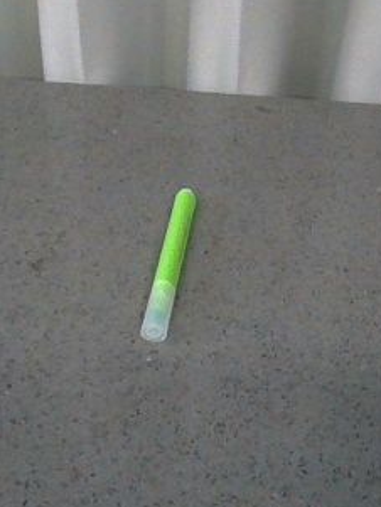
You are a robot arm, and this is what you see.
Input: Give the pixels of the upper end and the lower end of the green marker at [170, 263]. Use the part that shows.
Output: [187, 189] and [152, 341]
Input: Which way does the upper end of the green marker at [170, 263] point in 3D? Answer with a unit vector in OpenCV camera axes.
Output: (0.14, -0.68, 0.72)
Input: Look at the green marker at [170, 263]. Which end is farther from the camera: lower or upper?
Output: The upper end.
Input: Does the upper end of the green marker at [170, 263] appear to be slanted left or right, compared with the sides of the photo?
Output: Right.
